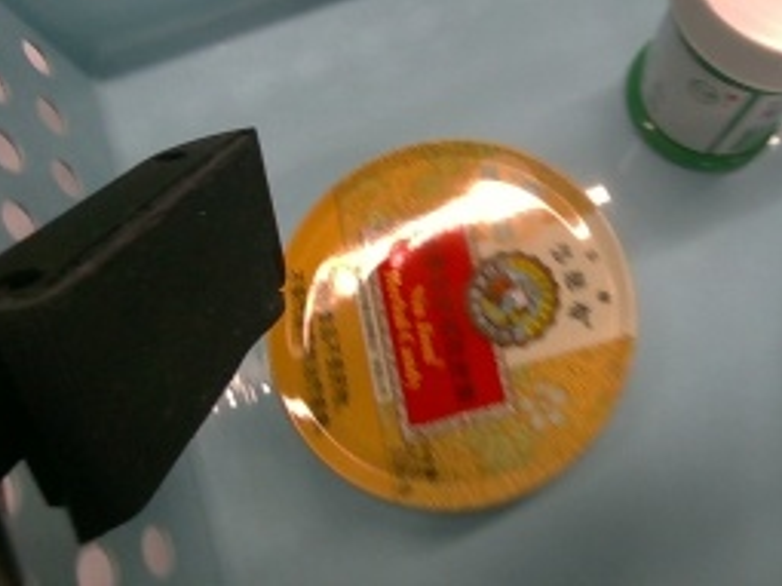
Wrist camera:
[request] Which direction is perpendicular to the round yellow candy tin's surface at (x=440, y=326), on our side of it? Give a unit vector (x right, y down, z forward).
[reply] x=-0.16, y=-0.15, z=-0.97
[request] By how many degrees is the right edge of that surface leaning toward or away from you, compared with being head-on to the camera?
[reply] Toward me by 6°
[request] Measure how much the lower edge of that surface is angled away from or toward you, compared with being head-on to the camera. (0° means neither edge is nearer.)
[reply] Toward me by 6°
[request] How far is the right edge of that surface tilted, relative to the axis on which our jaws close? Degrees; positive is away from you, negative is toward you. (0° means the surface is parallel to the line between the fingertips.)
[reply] 5
